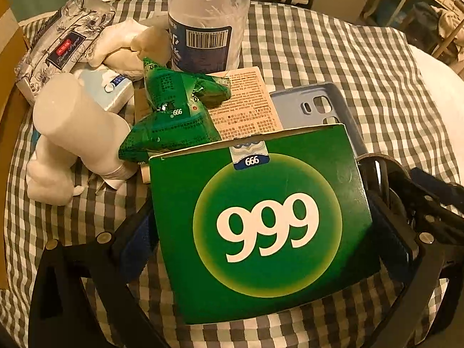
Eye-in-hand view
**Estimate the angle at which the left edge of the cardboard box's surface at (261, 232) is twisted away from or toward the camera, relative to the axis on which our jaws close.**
6° toward

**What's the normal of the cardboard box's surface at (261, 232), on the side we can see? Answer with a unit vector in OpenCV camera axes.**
(-0.02, -0.17, -0.99)

